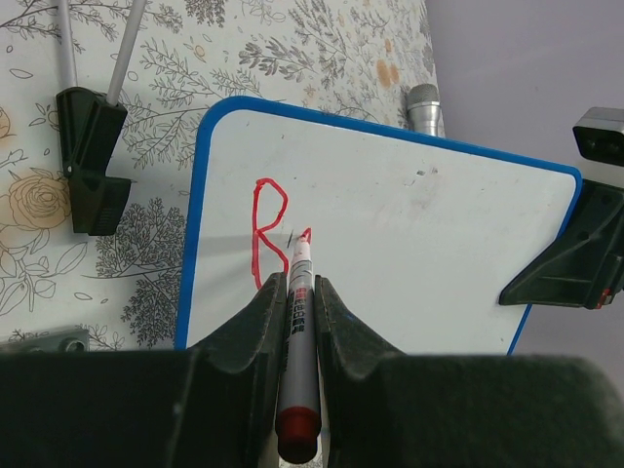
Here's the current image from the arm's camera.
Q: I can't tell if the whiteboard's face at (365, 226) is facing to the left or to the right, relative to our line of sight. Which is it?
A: right
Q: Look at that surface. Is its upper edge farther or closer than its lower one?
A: closer
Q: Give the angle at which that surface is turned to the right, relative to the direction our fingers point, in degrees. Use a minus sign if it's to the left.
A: 27
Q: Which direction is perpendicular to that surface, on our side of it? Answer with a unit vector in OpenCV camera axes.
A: x=0.42, y=0.39, z=-0.82
